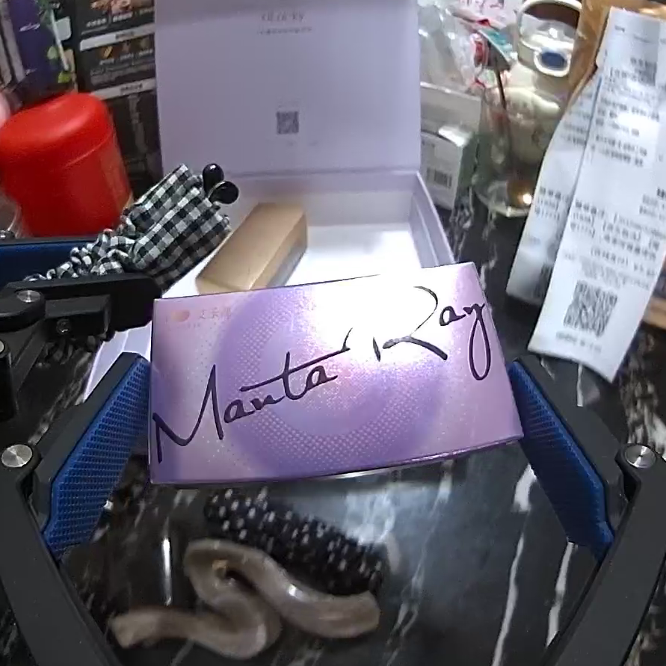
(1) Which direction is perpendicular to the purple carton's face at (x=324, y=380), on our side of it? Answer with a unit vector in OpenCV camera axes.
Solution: x=-0.04, y=-0.37, z=-0.93
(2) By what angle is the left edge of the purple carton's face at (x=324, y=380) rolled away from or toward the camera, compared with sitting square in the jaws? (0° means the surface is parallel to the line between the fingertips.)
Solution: 3° away
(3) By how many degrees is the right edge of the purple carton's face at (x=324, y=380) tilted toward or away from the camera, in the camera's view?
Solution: 3° toward
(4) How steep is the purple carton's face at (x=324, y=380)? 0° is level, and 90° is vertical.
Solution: 17°
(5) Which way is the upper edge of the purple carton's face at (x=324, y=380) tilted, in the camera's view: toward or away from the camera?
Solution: away
